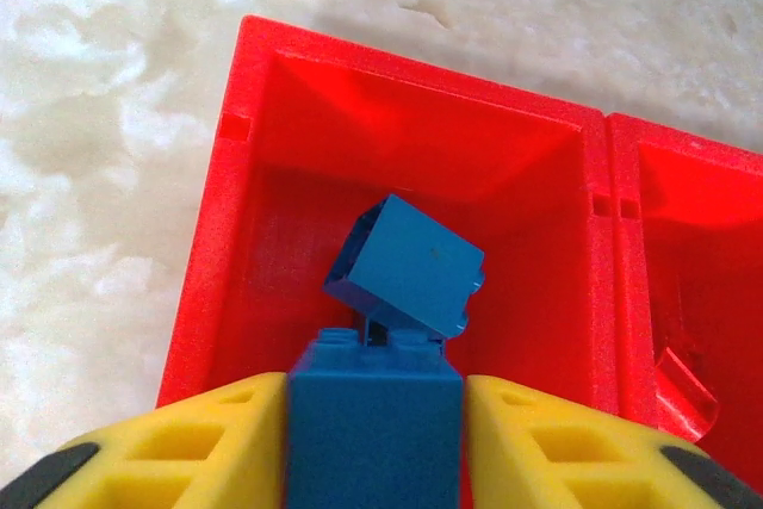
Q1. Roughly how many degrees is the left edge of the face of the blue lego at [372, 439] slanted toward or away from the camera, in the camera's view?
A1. toward by 4°

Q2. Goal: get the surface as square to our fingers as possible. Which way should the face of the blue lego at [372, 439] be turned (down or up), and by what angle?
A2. turn it down by 30°

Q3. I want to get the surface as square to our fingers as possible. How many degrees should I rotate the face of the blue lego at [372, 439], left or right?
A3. turn it left by 5°

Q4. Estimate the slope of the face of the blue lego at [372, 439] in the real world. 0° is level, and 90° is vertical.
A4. 16°

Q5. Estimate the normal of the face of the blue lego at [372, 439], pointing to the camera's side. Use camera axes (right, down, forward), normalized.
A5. x=0.08, y=-0.02, z=-1.00

